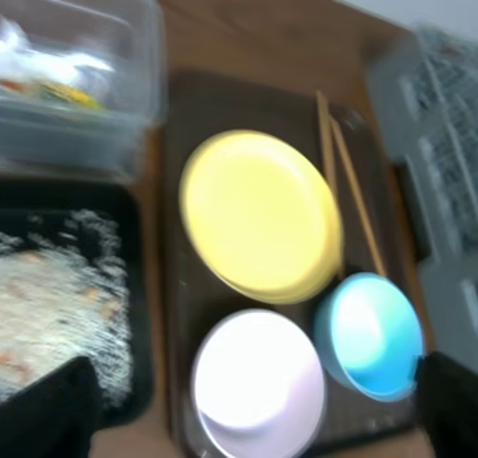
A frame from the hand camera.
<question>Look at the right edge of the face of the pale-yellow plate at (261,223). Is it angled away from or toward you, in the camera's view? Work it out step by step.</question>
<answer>Normal (right, down, forward): [0.42, -0.31, -0.85]
Result: Away</answer>
